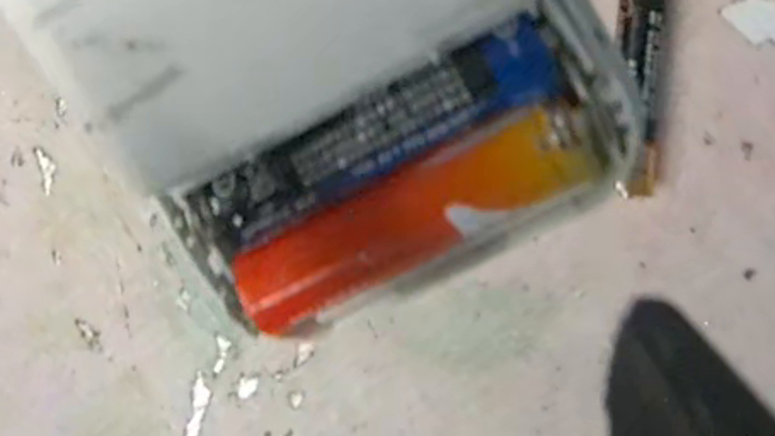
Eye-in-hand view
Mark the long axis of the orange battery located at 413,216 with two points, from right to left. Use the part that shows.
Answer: 583,128 and 242,305
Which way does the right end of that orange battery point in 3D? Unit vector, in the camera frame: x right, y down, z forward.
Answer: (0.90, -0.43, -0.11)
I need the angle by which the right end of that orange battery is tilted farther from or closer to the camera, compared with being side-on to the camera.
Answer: 5° closer to the camera
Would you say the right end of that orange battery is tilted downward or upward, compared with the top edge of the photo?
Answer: upward
